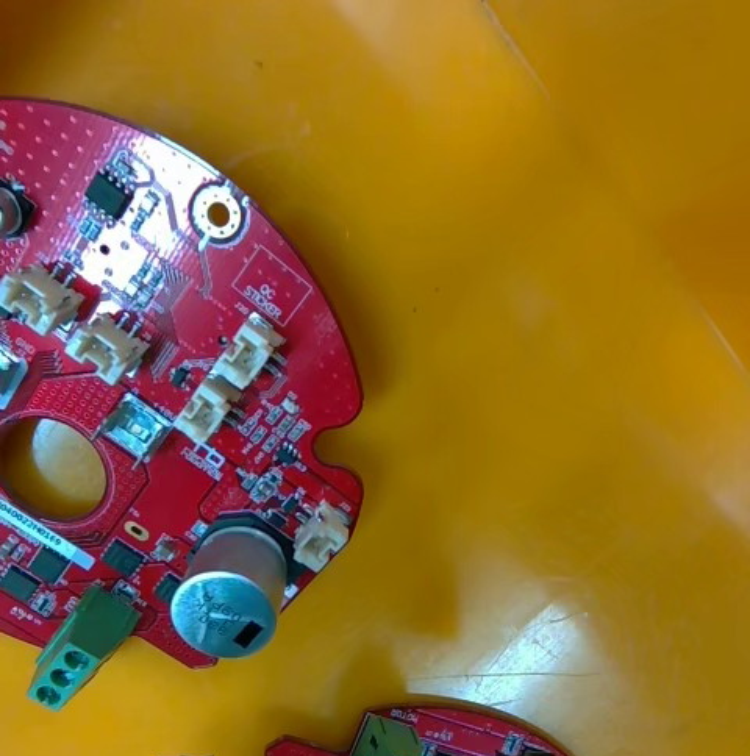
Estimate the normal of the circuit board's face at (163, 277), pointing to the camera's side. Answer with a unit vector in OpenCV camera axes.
x=0.00, y=0.26, z=-0.97
